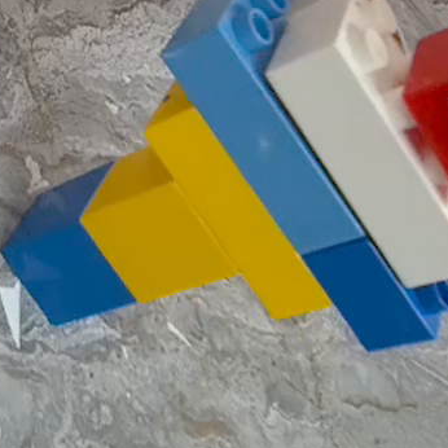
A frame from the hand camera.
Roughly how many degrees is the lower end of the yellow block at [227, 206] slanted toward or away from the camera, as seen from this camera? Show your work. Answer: Ends: lower [308, 320]; upper [153, 101]
Axis, upper to lower (right, down, forward): x=0.55, y=0.75, z=0.37
Result: Away by 21°.
